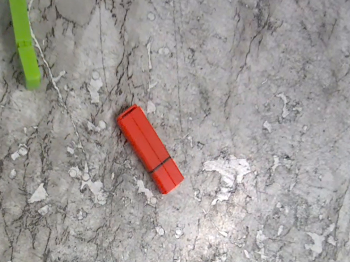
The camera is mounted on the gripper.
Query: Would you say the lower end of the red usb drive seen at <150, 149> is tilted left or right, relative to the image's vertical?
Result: right
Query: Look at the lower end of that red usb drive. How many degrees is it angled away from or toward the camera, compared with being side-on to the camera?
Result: away by 3°
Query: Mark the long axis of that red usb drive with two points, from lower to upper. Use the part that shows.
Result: <174, 188> and <126, 110>
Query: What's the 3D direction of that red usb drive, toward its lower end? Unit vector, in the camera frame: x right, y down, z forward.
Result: x=0.55, y=0.84, z=0.05
